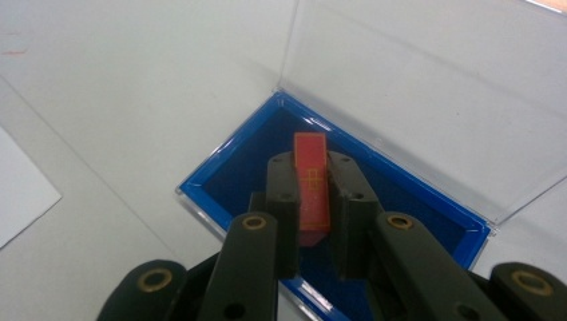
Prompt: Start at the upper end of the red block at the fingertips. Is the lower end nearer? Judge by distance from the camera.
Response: yes

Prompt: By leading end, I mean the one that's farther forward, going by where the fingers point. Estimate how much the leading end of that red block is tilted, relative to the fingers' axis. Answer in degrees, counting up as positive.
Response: 47

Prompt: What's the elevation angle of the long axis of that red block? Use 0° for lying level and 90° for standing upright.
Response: 1 degree

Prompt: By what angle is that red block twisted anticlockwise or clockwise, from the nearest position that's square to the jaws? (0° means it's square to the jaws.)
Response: 5 degrees anticlockwise

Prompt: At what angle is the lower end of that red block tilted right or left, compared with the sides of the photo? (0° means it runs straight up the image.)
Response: 6 degrees right

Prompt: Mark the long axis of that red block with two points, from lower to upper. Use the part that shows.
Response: x=319, y=245 and x=307, y=132

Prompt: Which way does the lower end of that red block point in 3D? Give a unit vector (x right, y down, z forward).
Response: x=0.06, y=0.91, z=-0.42

